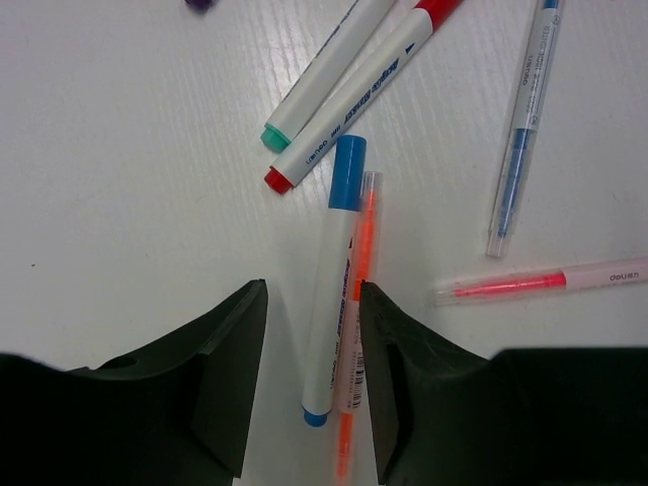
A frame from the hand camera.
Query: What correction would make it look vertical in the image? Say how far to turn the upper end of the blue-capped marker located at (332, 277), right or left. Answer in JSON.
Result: {"turn": "left", "degrees": 8}
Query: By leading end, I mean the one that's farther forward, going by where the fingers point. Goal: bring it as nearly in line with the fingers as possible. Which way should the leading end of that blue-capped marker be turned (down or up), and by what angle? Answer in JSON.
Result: {"turn": "down", "degrees": 46}
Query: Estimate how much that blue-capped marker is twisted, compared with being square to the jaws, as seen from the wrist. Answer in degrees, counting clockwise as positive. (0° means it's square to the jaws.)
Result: 11
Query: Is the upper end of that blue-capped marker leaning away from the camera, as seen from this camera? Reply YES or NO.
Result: NO
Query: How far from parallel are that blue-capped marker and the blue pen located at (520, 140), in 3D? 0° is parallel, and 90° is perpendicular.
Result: 4°
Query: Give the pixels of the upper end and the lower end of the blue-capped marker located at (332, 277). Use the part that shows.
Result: (351, 135) and (312, 426)
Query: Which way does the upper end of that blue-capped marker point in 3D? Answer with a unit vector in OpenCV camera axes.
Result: [0.13, -0.99, -0.10]
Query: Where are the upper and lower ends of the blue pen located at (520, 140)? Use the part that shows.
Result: (553, 0) and (494, 256)
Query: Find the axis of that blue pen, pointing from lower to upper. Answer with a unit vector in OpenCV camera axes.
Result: [0.20, -0.98, -0.07]
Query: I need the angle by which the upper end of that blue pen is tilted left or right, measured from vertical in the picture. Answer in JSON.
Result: {"direction": "right", "degrees": 13}
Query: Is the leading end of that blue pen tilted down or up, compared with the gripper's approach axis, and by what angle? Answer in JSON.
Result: {"direction": "up", "degrees": 44}
